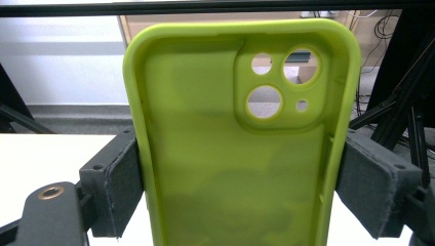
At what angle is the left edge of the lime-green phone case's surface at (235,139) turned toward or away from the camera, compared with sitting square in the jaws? toward the camera by 1°
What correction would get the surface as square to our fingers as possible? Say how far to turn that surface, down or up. turn it up by 1°
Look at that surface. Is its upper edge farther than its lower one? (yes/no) no
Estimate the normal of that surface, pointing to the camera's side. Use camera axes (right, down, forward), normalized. [0.02, 0.33, -0.94]
